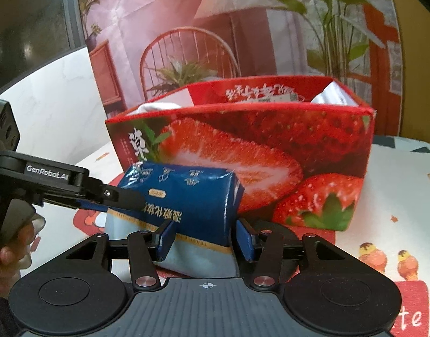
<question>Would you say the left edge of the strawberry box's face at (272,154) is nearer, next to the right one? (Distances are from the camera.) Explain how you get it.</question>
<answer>Normal (right, down, forward): x=-0.41, y=0.52, z=-0.75
Result: No</answer>
